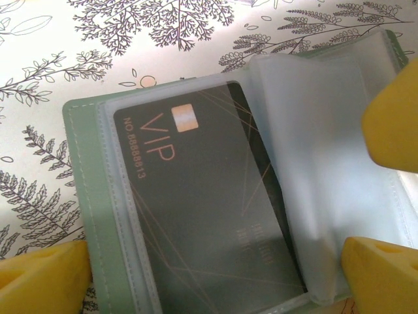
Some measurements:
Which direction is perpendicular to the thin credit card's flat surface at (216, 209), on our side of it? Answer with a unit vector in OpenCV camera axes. (0.05, -0.27, -0.96)
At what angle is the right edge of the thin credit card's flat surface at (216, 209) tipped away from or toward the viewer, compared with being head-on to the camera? Away from the viewer by 4°
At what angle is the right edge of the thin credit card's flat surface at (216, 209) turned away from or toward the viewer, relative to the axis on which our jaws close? Away from the viewer by 4°
